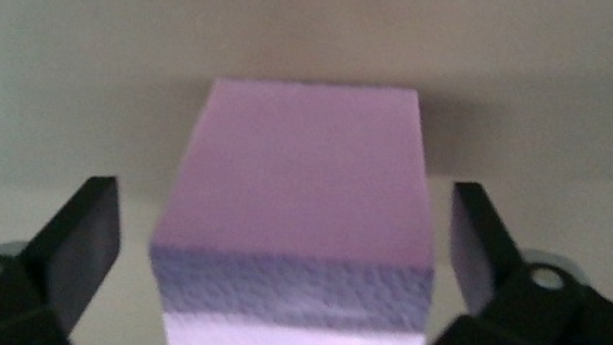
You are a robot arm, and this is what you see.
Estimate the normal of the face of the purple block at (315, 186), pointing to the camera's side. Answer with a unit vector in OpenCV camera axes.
x=0.01, y=-0.69, z=-0.72
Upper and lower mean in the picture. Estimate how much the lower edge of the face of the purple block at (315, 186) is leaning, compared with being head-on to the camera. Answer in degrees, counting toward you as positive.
42
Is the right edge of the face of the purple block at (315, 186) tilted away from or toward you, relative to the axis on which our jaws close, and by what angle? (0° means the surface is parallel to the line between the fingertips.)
3 degrees away from me
